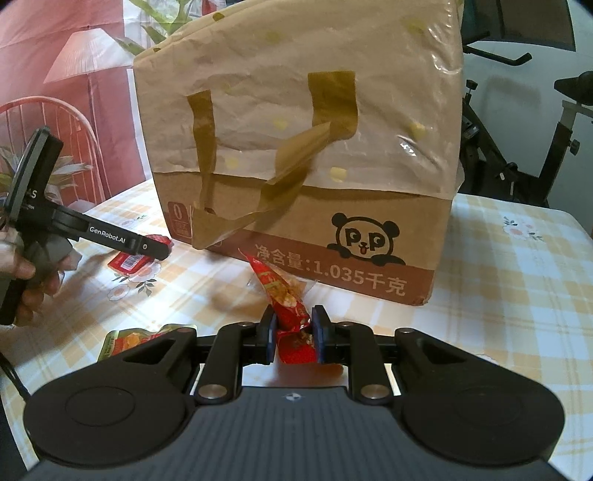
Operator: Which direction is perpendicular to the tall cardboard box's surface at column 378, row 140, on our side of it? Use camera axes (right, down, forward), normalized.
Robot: [-0.48, 0.49, -0.73]
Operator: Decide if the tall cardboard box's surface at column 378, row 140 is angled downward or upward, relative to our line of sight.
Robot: Down.
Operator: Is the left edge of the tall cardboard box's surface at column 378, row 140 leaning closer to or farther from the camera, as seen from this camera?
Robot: Farther.
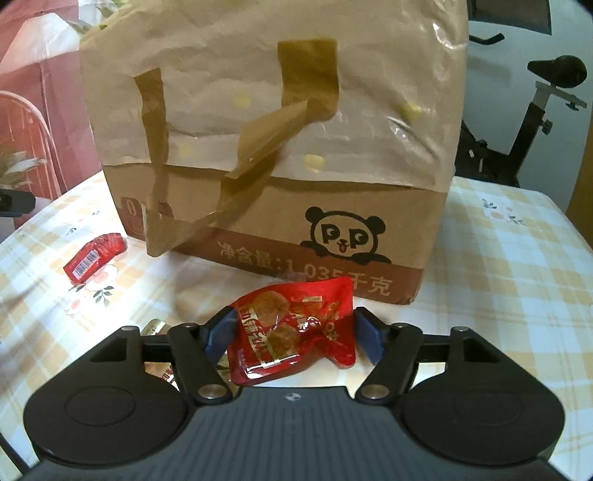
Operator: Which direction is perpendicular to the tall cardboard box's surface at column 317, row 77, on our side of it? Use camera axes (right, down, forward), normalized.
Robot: [-0.37, 0.57, -0.74]
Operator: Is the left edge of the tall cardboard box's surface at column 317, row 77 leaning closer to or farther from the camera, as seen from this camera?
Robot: Farther.
